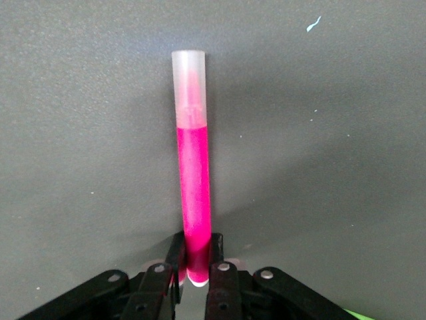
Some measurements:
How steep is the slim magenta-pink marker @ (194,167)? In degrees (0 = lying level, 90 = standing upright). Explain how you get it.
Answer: Ends: lower (200,286); upper (188,50)
Axis, upper to lower (right, down, forward): (0.03, 0.96, 0.27)
Up: (0.05, 0.30, -0.95)
Result: 2°
